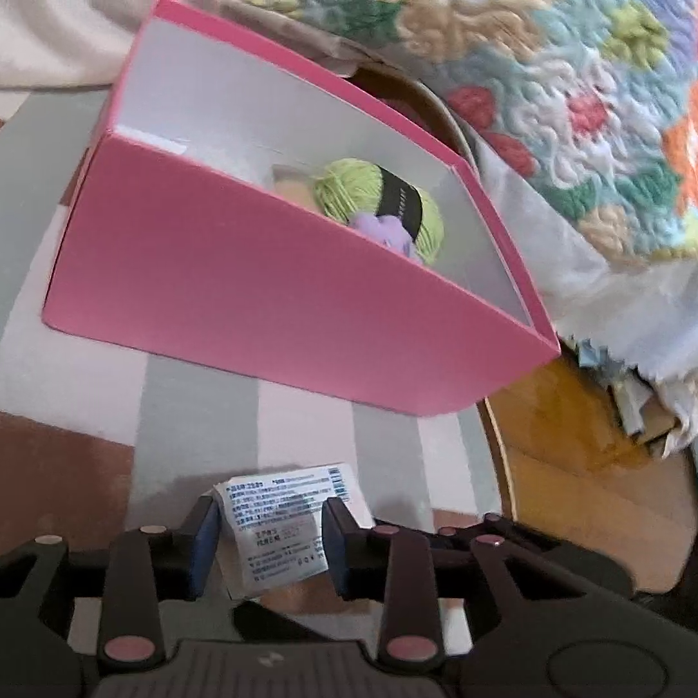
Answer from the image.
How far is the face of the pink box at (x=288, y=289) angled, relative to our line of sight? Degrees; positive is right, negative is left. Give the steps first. Normal (right, down, forward): x=0.16, y=0.83, z=-0.53
Result: 9
